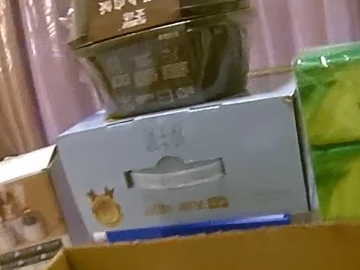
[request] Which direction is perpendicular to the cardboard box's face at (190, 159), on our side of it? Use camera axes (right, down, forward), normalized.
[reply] [-0.32, 0.29, -0.90]
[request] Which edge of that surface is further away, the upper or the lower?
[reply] the lower edge
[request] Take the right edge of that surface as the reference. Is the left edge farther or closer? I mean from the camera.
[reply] farther
